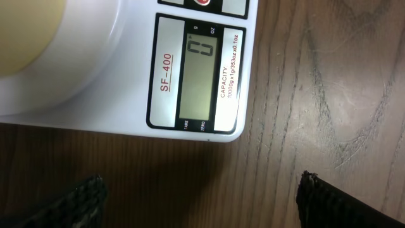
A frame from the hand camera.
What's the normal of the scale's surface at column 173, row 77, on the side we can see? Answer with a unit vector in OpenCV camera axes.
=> (0.15, 0.06, -0.99)
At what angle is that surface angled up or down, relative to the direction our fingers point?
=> 23° up
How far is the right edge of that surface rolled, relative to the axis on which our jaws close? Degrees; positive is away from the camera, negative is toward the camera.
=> 9
